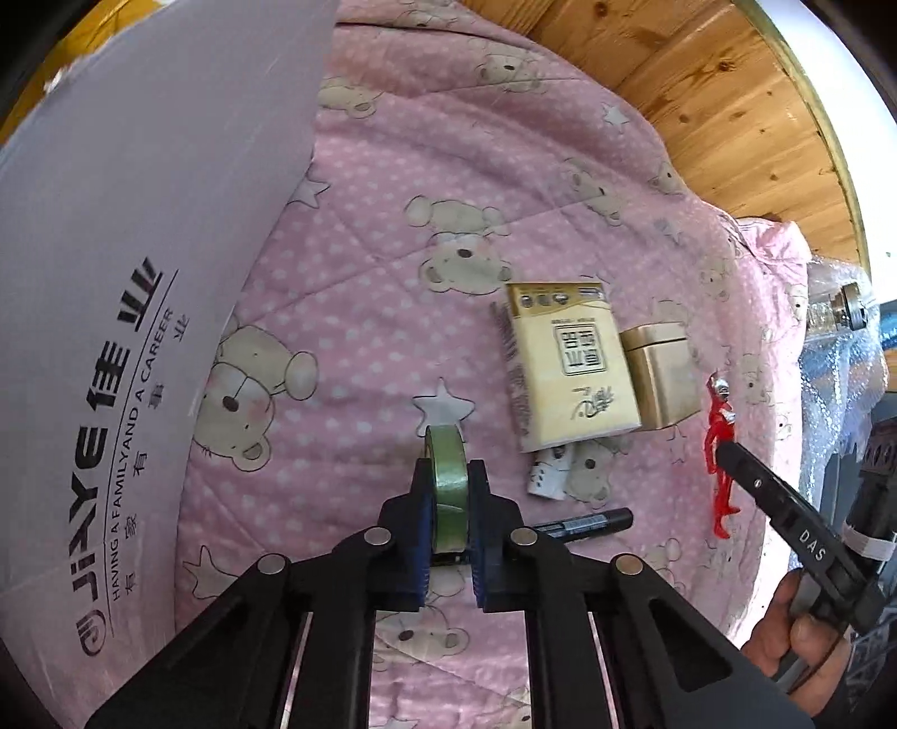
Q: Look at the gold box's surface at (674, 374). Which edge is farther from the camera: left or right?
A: right
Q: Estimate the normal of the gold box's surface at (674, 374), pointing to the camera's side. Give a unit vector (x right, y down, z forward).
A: (0.34, -0.20, -0.92)
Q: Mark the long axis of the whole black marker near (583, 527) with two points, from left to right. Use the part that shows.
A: (532, 534) and (633, 518)
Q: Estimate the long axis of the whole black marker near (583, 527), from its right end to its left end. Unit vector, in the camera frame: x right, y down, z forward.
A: (-0.94, -0.14, -0.32)
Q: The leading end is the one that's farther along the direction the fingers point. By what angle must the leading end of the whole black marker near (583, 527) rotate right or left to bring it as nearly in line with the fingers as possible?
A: turn it 74 deg left
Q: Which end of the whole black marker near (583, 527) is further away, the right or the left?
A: right
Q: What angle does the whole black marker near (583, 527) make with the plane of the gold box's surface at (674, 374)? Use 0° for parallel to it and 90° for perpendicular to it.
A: 1 deg
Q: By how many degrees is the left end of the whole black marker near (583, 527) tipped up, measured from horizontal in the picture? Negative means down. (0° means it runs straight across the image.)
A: -9
